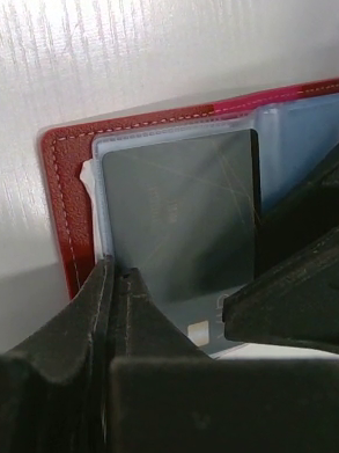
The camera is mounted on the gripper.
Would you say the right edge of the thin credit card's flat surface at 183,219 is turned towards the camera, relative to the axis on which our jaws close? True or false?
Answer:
False.
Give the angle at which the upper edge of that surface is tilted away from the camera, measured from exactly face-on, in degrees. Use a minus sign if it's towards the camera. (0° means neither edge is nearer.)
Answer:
-15
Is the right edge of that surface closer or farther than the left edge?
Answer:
Farther.
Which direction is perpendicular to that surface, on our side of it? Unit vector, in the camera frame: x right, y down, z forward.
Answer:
x=0.43, y=0.25, z=-0.87
